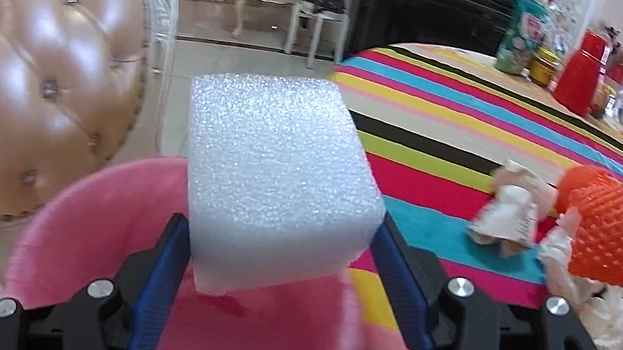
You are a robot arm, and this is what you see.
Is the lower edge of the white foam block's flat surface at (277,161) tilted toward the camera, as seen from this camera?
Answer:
yes
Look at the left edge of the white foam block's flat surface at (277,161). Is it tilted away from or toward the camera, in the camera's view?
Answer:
toward
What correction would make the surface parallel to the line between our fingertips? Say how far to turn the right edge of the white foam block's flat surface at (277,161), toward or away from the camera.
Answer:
turn it toward the camera by 11°
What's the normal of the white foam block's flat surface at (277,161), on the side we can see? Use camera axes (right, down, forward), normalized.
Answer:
[0.27, -0.52, -0.81]
